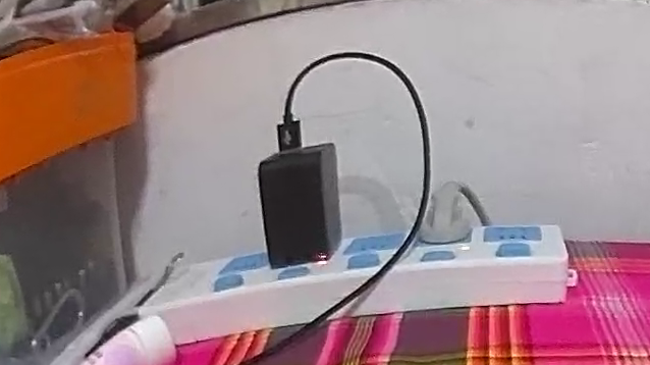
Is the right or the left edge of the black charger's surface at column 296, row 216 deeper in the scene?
Left
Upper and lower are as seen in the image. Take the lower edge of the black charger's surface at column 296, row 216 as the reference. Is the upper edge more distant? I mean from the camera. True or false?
False
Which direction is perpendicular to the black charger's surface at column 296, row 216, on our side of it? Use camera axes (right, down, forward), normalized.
(-0.17, 0.21, -0.96)
